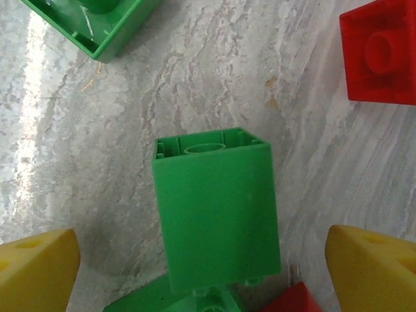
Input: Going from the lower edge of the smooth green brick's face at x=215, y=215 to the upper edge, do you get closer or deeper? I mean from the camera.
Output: closer
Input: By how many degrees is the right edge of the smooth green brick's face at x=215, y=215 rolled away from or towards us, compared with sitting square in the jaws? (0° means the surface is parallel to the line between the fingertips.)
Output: away by 6°
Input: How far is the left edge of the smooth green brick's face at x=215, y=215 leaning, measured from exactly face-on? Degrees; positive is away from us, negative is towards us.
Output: -10
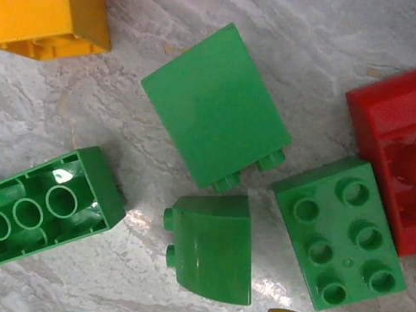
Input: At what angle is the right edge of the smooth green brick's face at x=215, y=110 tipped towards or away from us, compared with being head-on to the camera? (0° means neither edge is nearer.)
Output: towards by 4°
